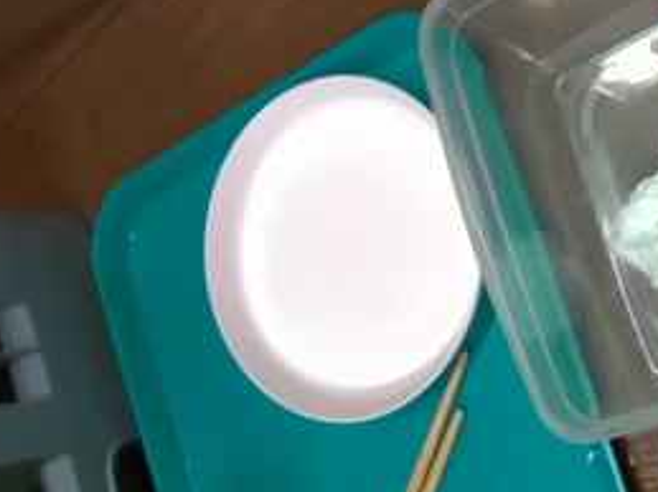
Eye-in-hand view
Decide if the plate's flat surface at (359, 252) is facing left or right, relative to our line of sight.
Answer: Left.
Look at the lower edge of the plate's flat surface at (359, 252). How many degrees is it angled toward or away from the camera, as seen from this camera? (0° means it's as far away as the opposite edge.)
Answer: 2 degrees toward the camera.
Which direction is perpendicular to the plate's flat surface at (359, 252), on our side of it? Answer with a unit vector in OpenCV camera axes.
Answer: [-0.64, -0.04, -0.76]
